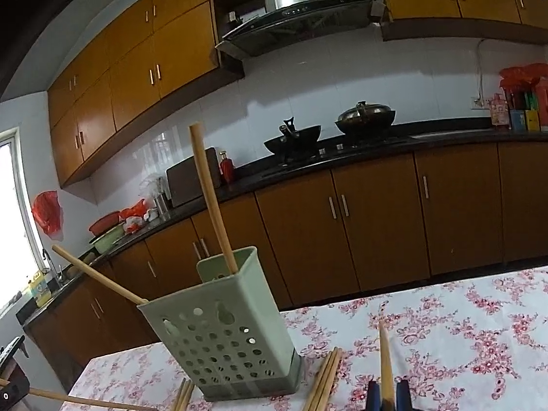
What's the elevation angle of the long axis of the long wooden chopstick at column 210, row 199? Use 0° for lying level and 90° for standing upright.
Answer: 62 deg
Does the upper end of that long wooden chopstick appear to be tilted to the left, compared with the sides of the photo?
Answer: Yes
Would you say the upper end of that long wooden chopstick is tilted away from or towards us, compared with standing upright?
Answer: Towards
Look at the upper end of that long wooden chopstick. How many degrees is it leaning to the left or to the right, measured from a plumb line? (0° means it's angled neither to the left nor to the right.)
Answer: Right by 2 deg
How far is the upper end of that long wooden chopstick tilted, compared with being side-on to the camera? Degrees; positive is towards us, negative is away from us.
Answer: 33
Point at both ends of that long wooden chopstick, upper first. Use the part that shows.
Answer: column 193, row 123 and column 235, row 273
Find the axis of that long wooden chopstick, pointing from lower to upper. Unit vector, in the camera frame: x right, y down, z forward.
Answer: [-0.13, -0.80, -0.58]
